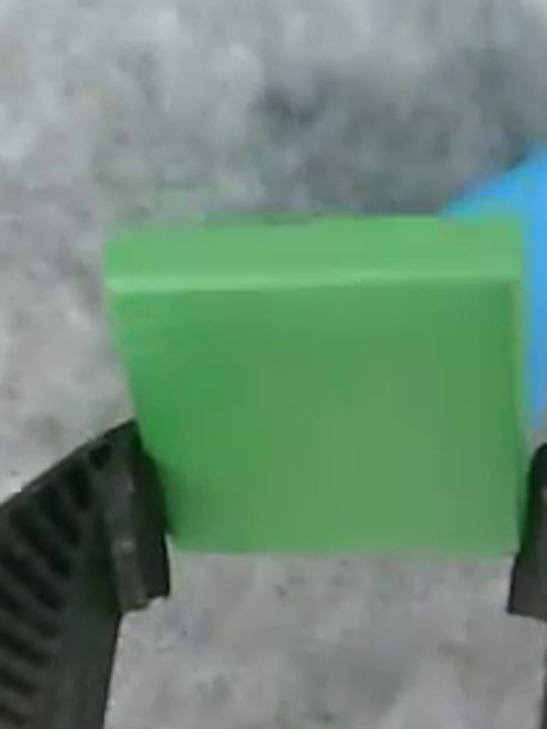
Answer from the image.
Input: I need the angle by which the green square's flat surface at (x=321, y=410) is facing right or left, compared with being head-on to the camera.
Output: Left by 6 deg
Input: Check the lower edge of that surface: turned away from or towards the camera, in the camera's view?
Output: Away from the camera
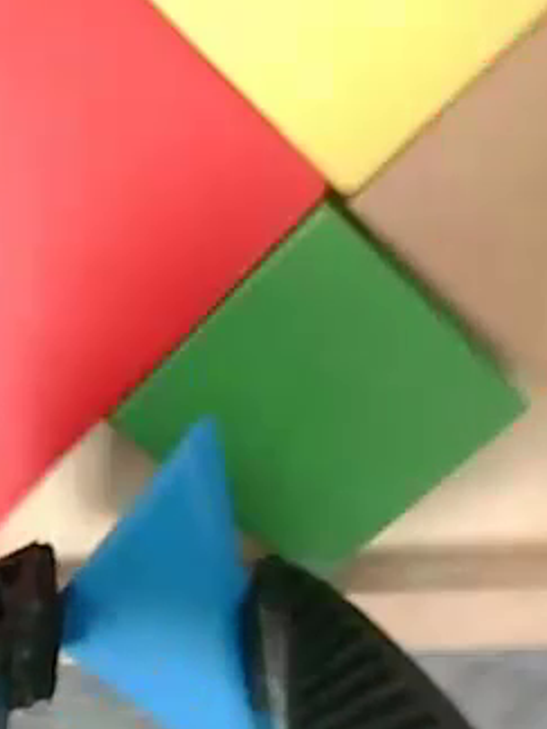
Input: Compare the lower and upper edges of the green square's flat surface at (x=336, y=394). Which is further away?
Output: The lower edge
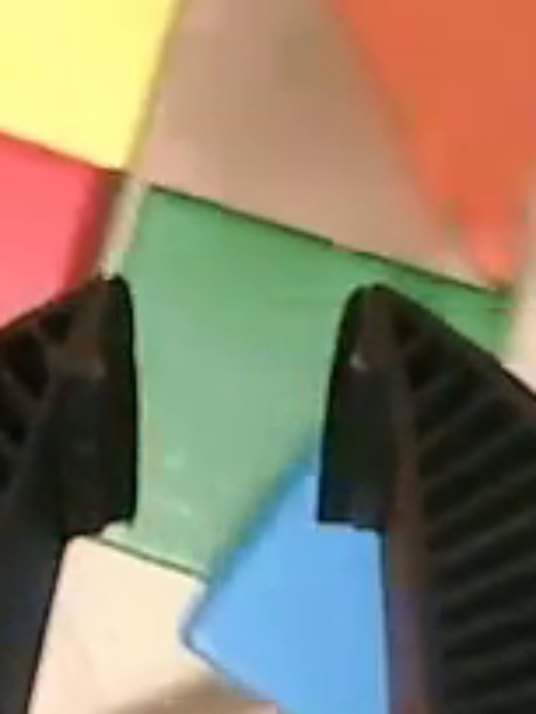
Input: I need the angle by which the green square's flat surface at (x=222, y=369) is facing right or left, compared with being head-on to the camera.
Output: Left by 10 deg
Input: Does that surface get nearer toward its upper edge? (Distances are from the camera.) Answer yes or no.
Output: Yes
